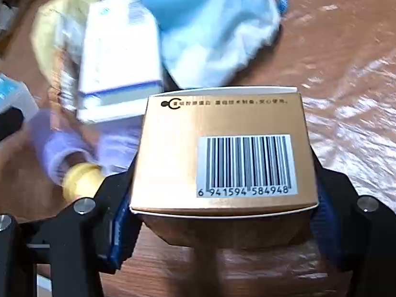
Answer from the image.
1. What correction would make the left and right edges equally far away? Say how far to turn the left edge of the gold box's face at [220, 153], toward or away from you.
turn it toward me by 4°
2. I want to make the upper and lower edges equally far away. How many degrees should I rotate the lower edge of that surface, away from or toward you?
turn it away from me by 28°
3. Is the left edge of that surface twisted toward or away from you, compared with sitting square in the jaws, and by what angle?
away by 3°
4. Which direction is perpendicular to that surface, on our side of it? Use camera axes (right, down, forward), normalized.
x=-0.13, y=-0.49, z=-0.86
